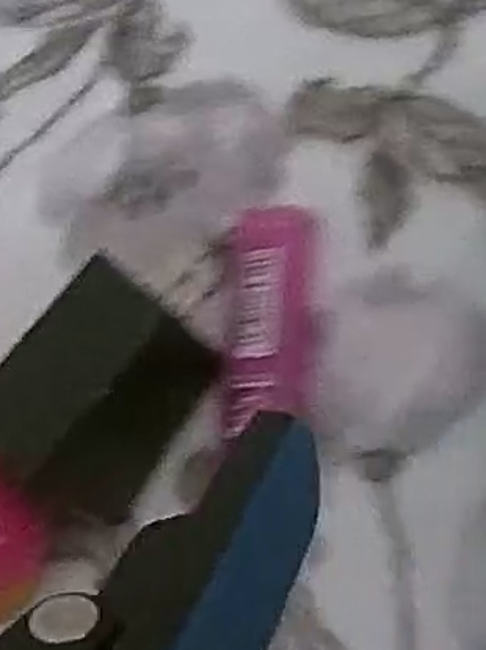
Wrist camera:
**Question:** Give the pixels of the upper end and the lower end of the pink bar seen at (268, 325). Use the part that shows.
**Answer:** (276, 205) and (263, 444)

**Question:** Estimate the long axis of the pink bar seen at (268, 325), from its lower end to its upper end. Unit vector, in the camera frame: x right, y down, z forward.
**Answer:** (0.07, -0.94, 0.32)

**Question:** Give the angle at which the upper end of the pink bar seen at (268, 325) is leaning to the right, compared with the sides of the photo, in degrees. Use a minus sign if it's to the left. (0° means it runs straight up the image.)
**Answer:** 3

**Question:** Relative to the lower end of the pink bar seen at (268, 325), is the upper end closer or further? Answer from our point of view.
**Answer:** Further.

